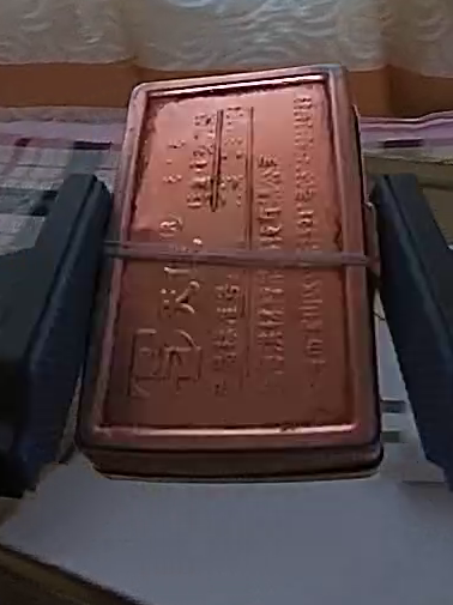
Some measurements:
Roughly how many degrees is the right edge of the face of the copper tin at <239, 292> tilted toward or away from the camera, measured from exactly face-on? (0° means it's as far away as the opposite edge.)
7 degrees toward.
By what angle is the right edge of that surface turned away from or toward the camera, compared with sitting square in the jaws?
6 degrees toward.
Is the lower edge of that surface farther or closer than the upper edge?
Closer.
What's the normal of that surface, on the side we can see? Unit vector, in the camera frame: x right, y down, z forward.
(-0.12, -0.49, -0.86)
